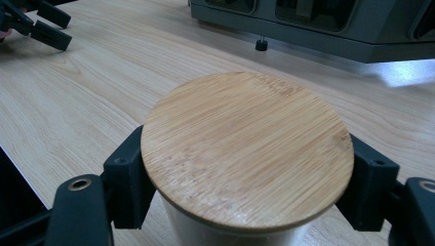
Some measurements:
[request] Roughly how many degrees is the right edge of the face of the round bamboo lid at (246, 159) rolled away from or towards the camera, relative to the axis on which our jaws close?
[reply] 0 deg
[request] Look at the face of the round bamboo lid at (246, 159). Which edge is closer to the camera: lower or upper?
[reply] lower
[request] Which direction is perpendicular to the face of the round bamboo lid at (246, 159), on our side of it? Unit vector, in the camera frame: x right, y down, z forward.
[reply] (0.00, -0.71, -0.70)
